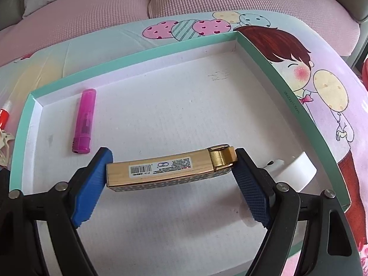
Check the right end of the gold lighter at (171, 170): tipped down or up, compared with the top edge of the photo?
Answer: Up.
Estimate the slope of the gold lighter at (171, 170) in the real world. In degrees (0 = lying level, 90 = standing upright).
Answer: 5°.
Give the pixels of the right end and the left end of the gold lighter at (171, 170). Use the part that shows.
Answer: (236, 155) and (106, 180)
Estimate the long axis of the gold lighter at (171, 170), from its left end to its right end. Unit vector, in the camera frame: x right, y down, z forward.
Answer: [0.97, -0.19, 0.14]
